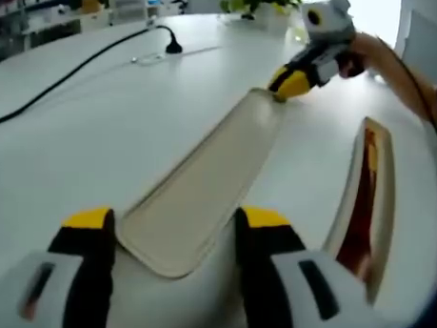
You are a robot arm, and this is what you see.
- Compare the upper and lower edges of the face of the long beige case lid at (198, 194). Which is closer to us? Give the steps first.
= Normal (right, down, forward): x=0.14, y=-0.67, z=-0.73
Result: The lower edge.
